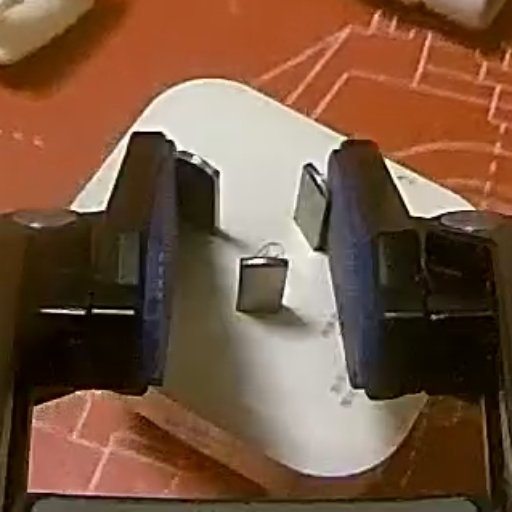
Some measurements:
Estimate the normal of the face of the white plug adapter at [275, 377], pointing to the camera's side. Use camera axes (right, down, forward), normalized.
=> [-0.01, -0.29, -0.96]
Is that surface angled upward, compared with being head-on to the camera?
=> Yes
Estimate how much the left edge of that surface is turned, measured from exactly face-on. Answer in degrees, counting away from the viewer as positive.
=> 0
